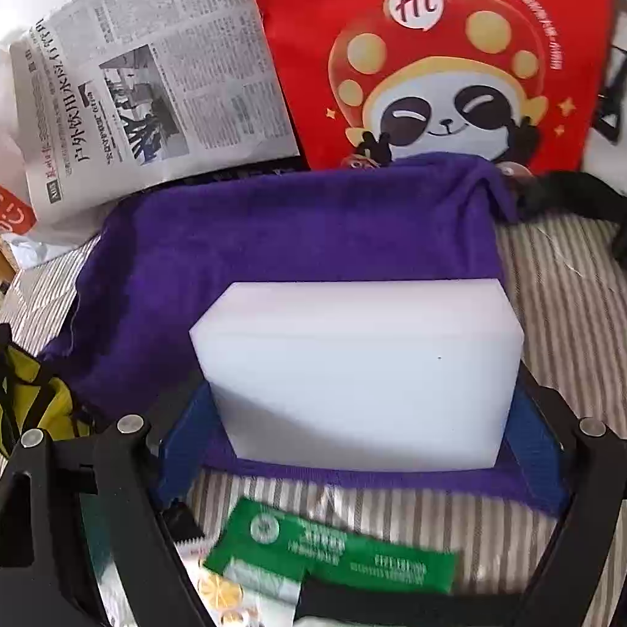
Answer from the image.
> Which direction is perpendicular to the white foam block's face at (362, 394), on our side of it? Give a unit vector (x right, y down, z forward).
(-0.21, 0.39, -0.90)
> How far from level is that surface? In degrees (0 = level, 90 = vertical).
52°
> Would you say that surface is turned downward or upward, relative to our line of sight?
down
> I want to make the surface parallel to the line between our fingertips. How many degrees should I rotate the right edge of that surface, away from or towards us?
turn it away from us by 5°
